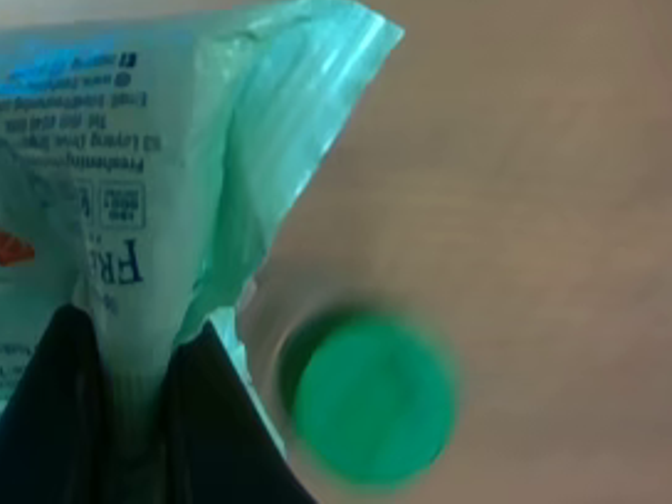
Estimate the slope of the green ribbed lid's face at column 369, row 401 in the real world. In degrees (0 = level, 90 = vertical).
0 degrees.
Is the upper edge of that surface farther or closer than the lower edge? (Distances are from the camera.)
Closer.
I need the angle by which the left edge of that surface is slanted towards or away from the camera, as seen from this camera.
26 degrees towards the camera.
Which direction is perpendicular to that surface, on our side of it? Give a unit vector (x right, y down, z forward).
x=0.39, y=0.21, z=-0.90
